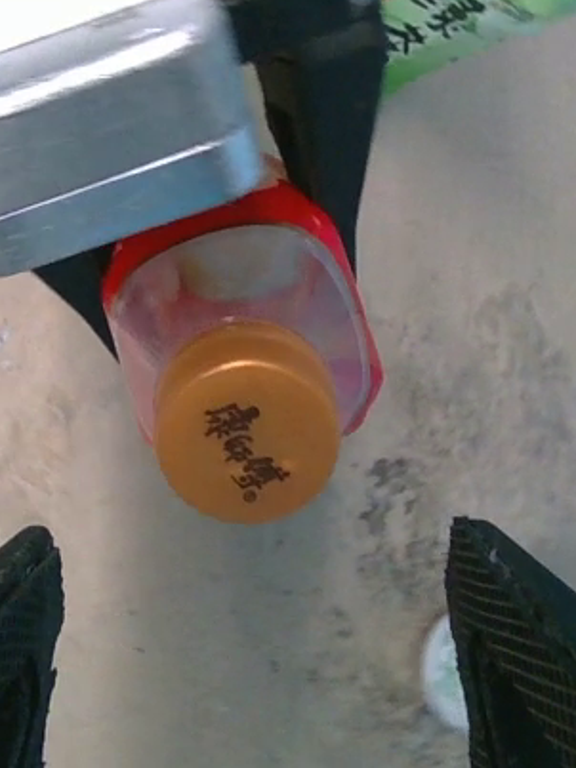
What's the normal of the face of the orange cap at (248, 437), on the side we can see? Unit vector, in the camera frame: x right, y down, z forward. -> [0.12, 0.47, -0.88]
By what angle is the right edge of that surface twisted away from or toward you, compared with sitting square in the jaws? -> away from me by 5°
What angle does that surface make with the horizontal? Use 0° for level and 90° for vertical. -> 40°
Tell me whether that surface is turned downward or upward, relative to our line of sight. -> downward
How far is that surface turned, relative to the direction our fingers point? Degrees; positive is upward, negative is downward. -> 5
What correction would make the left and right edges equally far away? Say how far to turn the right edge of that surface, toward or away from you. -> turn it toward me by 5°
